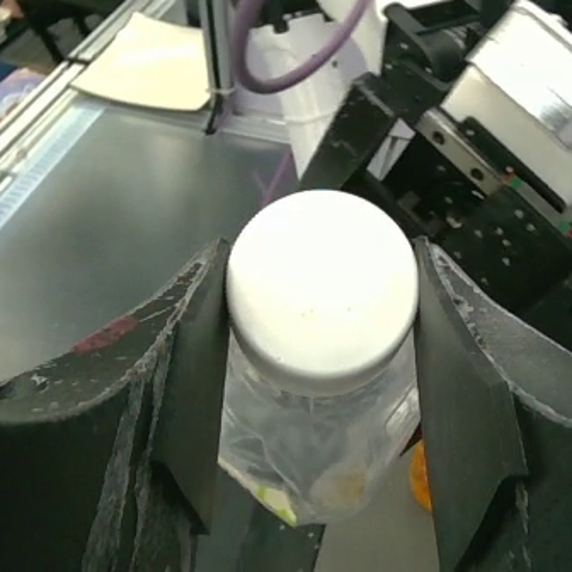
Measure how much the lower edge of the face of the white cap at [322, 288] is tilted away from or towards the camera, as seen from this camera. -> 19 deg towards
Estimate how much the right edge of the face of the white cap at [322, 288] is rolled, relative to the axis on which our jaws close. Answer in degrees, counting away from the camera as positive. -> 1
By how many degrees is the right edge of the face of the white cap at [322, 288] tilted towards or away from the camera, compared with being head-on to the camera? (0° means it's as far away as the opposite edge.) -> 0 deg
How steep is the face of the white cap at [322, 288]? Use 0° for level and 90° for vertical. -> 18 deg
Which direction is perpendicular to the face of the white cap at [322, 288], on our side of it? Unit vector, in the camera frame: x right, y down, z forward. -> [-0.04, -0.33, -0.94]
